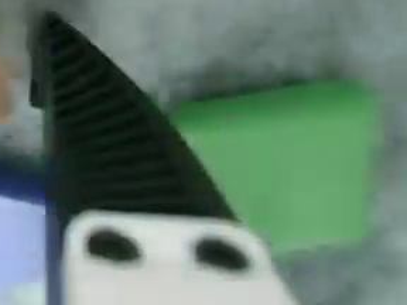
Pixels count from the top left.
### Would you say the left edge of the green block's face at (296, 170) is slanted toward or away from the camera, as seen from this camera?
Toward the camera.

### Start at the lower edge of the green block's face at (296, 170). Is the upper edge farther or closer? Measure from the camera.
Closer.

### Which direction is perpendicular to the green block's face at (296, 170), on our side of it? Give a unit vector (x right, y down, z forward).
(0.30, 0.57, -0.76)

